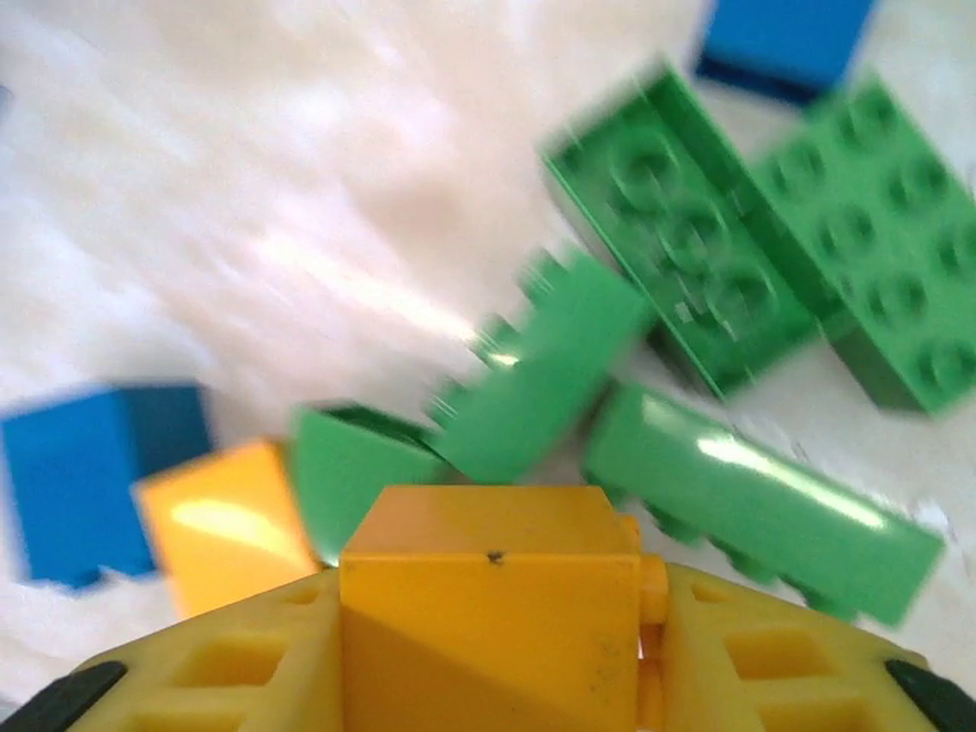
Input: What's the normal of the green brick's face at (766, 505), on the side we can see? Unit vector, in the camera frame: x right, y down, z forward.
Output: (-0.14, -0.04, -0.99)
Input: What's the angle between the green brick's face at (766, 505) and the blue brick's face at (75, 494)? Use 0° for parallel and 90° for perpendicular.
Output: 3°
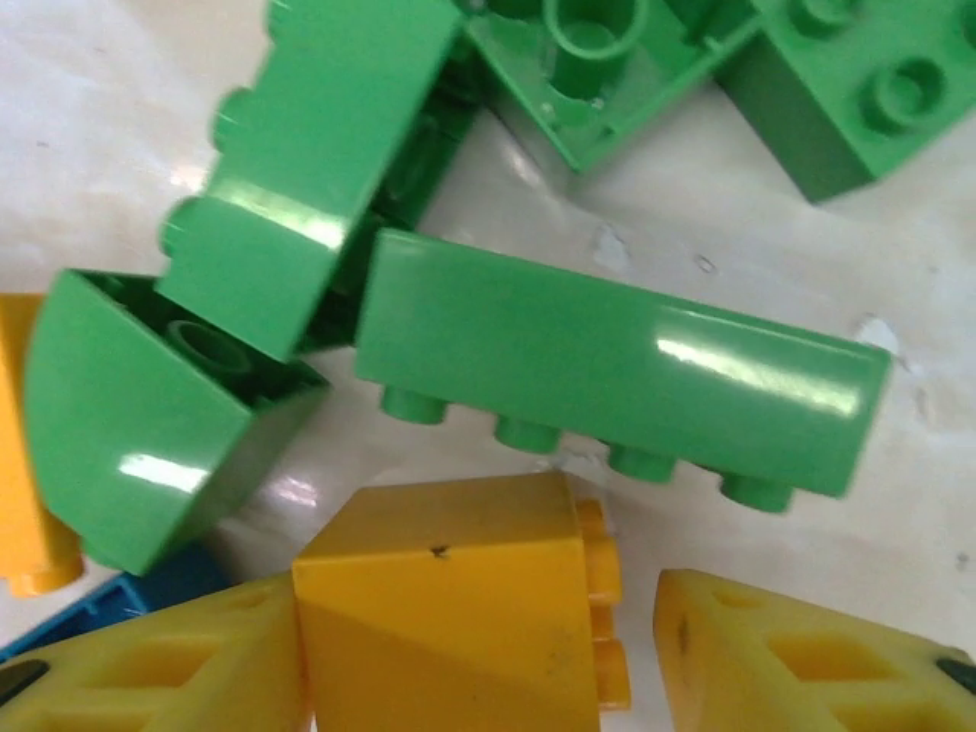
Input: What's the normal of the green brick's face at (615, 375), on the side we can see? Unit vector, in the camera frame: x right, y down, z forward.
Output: (-0.11, 0.12, -0.99)
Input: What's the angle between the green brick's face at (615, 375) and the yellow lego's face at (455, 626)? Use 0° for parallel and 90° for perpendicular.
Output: 3°
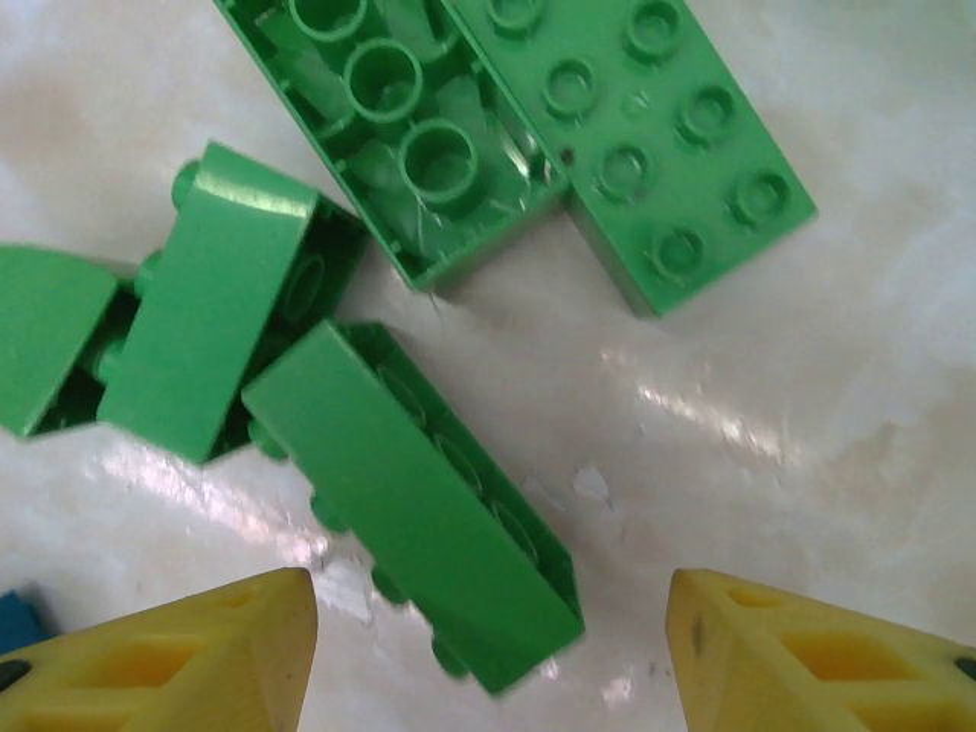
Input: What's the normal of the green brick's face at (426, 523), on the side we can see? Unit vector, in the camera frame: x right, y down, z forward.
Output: (-0.01, 0.07, -1.00)
